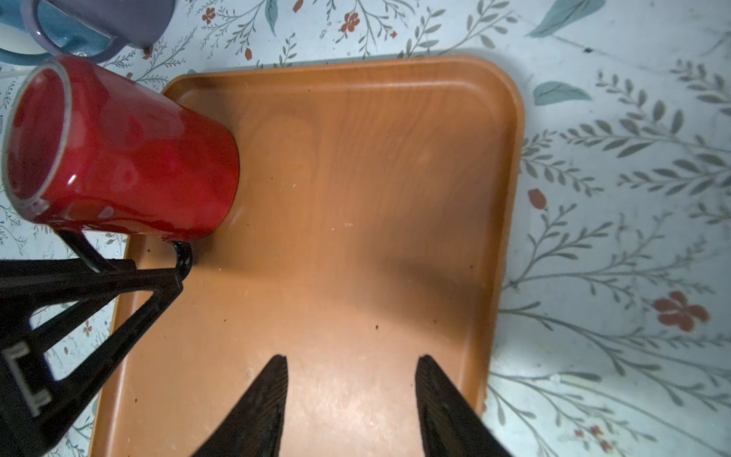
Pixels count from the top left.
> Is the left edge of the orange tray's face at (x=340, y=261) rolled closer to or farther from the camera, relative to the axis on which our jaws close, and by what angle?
22 degrees farther
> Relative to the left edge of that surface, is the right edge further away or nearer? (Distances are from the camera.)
nearer
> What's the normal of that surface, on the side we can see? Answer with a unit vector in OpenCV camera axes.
[-0.32, -0.07, -0.95]
